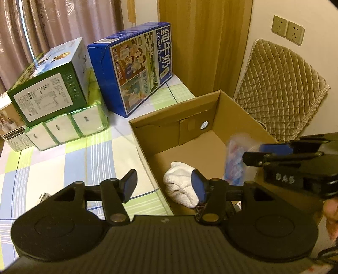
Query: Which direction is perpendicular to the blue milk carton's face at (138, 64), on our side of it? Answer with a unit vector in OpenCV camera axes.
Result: [0.86, 0.38, -0.35]
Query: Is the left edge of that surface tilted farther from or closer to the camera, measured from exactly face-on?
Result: closer
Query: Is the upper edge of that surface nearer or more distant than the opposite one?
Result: nearer
